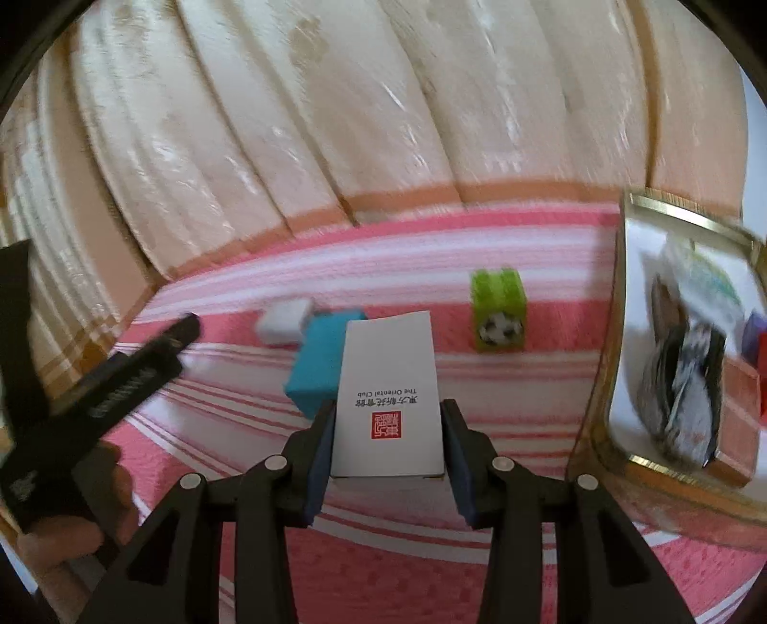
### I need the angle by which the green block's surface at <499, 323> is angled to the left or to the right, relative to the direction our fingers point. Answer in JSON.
{"direction": "left", "degrees": 12}

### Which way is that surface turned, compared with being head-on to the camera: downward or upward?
down

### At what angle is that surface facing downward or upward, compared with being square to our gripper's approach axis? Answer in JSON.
{"direction": "down", "degrees": 28}

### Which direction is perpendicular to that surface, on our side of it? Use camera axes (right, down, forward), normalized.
x=-0.19, y=0.62, z=-0.76

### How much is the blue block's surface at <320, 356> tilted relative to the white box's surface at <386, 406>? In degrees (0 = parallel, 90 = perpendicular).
10°

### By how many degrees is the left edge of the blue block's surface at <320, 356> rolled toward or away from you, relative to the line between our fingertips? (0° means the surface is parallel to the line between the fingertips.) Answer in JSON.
{"direction": "away", "degrees": 17}

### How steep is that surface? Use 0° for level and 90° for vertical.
2°

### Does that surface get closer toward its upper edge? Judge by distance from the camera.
no

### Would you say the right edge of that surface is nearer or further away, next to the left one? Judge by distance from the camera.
nearer

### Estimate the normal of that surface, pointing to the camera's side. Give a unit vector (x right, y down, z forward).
x=-0.29, y=-0.73, z=-0.62

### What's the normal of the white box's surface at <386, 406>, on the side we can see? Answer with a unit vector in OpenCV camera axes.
x=-0.17, y=-0.68, z=-0.71

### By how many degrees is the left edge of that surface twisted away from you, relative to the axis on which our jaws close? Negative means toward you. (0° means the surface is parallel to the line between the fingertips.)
9

